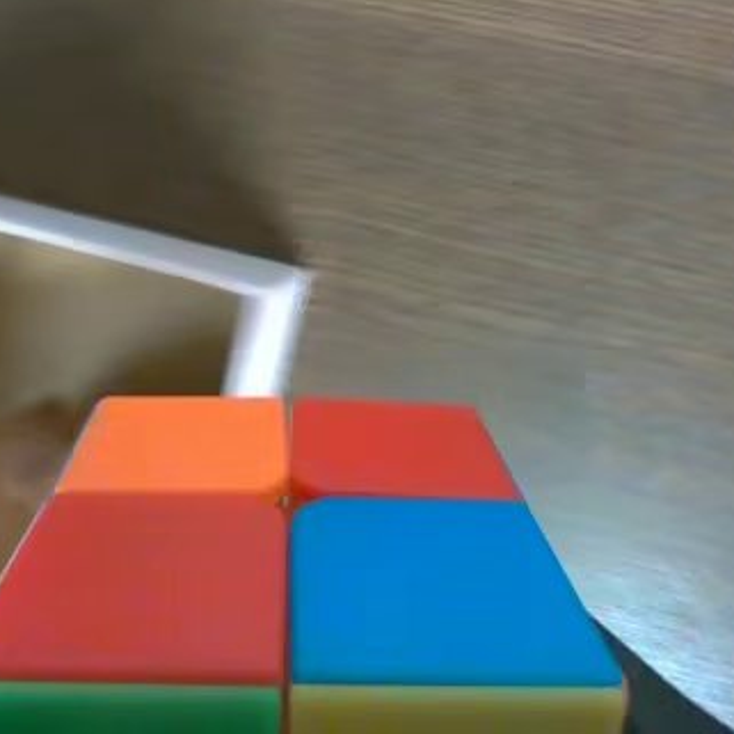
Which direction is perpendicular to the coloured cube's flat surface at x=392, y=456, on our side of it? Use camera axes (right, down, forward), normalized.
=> [0.11, -0.91, -0.40]
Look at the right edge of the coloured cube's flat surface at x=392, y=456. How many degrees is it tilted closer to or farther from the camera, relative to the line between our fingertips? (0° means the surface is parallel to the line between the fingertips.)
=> farther by 3°
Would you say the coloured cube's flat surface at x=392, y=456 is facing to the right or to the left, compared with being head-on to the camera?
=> right
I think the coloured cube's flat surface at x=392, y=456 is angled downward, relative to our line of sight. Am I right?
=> no
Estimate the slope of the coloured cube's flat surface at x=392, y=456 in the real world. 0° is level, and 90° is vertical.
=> 76°
